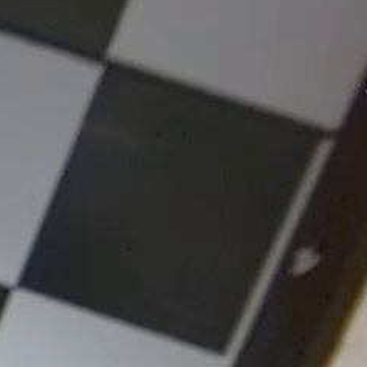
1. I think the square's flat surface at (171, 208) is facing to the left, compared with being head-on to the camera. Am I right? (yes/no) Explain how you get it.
Normal (right, down, forward): [0.45, 0.19, -0.87]
Result: no
